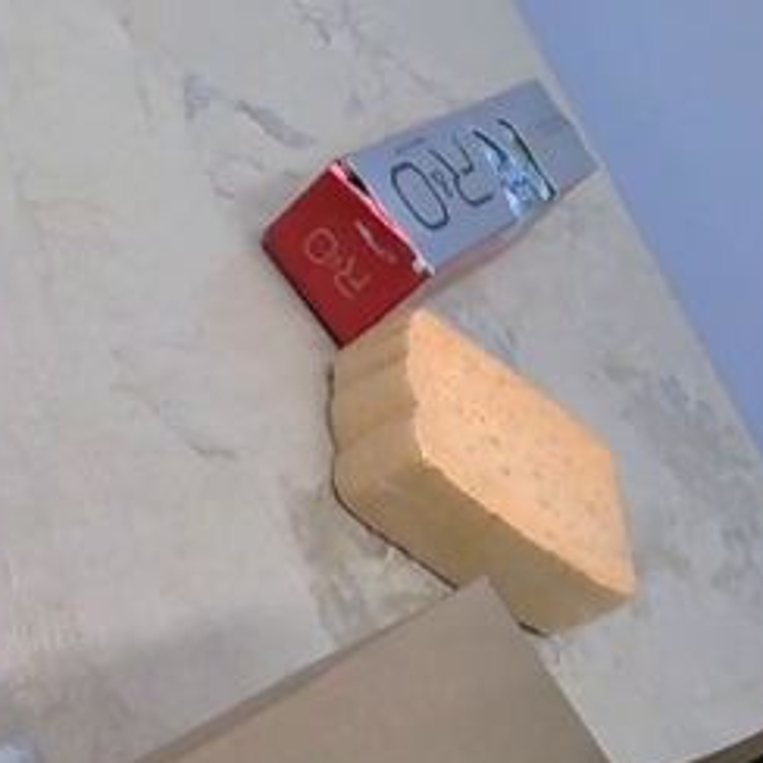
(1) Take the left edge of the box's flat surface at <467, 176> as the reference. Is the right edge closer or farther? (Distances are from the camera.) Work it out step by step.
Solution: Normal (right, down, forward): x=0.73, y=-0.51, z=-0.46
Result: farther
